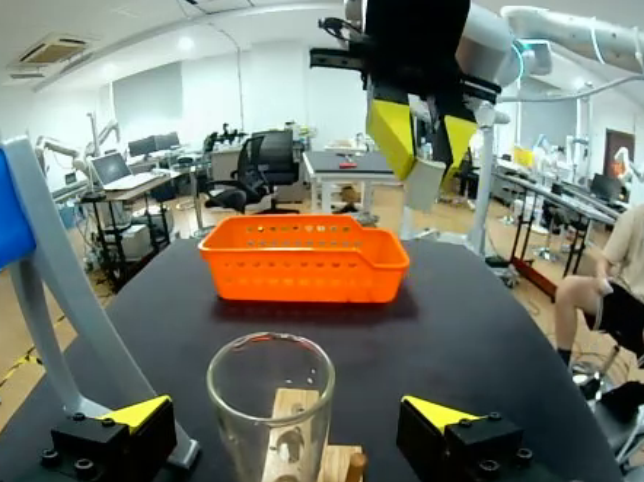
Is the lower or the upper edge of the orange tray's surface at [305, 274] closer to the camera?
Upper.
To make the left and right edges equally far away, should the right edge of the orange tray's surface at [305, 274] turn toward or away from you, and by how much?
Turn it away from me by 5°.
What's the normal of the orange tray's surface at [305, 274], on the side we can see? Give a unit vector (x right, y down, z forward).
(-0.02, 0.53, -0.85)
